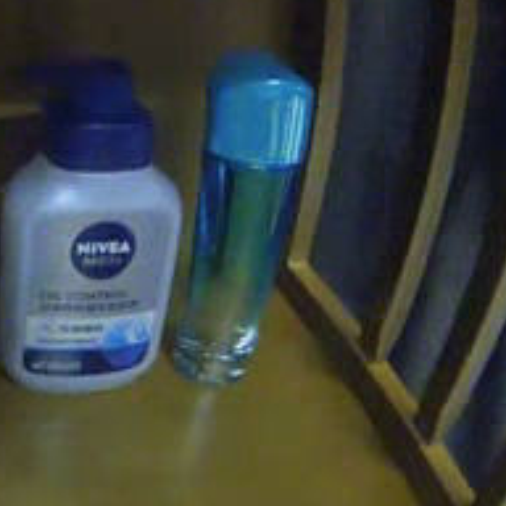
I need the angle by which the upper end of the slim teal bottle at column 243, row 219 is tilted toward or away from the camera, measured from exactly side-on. toward by 32 degrees
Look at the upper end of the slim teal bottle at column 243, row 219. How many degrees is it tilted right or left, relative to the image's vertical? right by 11 degrees
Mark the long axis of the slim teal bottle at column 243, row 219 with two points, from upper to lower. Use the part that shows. column 264, row 53 and column 202, row 383
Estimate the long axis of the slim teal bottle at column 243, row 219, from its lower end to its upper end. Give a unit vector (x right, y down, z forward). (0.20, -0.82, -0.54)
